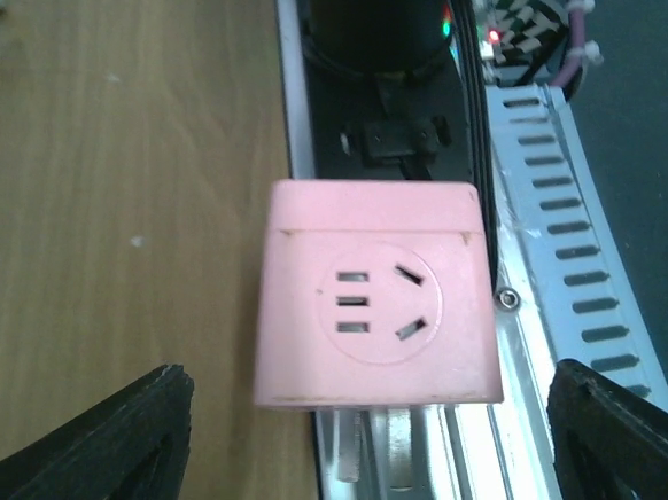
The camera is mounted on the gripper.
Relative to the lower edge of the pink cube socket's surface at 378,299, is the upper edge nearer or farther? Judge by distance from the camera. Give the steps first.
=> Normal (right, down, forward): x=-0.01, y=-0.36, z=-0.93
Result: farther
